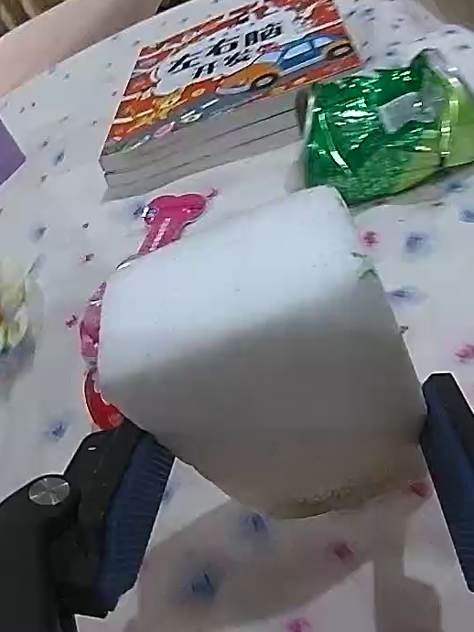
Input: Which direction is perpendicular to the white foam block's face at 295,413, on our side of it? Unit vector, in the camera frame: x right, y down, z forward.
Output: x=0.10, y=0.73, z=-0.67
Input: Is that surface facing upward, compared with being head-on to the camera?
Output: no
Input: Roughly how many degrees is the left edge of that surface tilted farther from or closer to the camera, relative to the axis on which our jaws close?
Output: closer to the camera by 10°
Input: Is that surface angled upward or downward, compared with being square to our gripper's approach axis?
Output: downward
